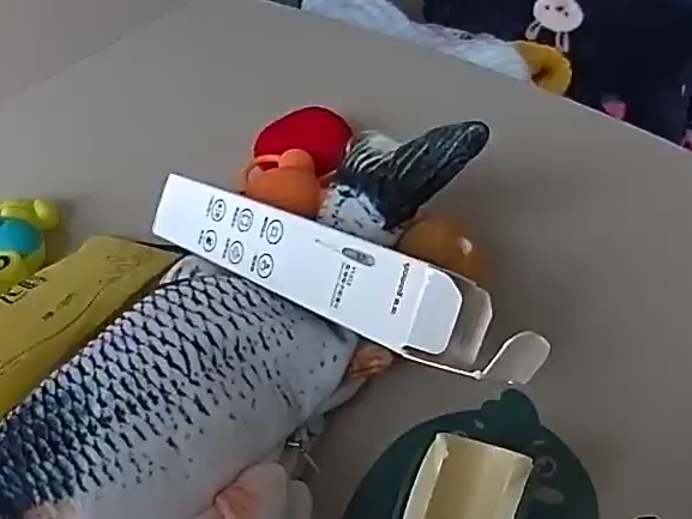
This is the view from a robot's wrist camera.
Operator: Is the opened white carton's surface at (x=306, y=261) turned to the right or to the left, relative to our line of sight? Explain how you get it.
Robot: Normal (right, down, forward): [-0.68, -0.12, -0.72]
Result: left
